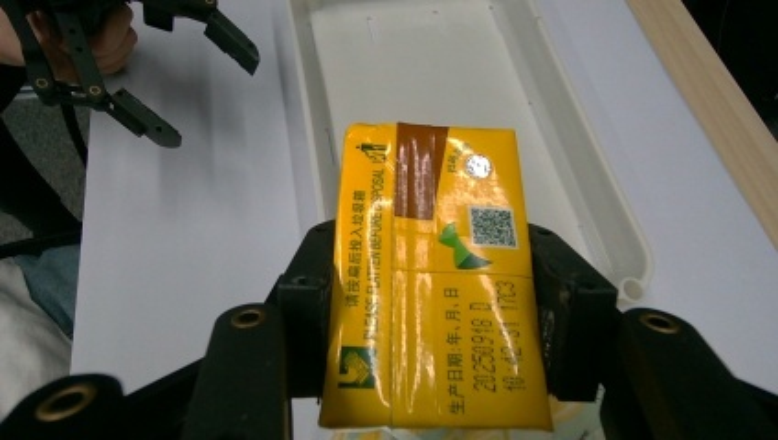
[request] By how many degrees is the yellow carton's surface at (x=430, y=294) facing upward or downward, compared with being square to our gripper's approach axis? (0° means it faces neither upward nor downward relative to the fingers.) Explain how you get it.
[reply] Normal (right, down, forward): [0.03, -0.36, -0.93]
Fingers: [-0.01, -0.31, 0.95]
Result: 39° upward.
